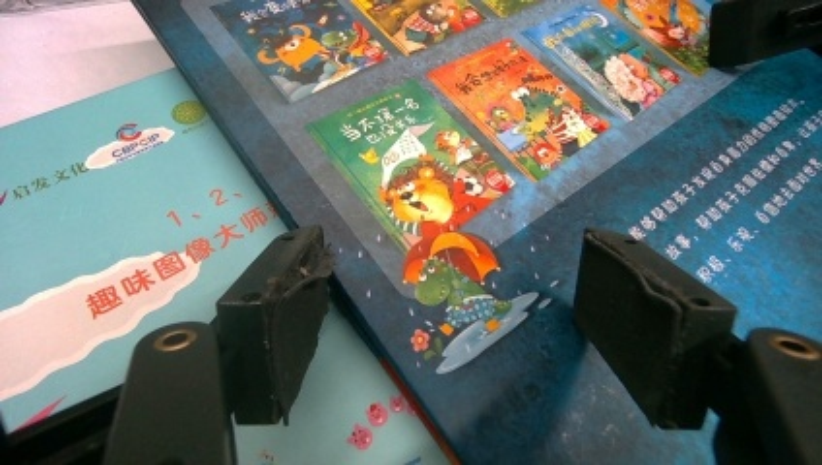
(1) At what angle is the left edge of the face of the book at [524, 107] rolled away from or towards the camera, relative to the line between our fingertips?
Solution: towards by 6°
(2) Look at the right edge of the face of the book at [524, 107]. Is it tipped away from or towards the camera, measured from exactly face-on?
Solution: away
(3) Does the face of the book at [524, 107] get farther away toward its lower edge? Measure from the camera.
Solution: no
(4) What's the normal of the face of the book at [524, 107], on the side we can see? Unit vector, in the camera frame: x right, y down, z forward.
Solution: [0.10, -0.46, -0.88]
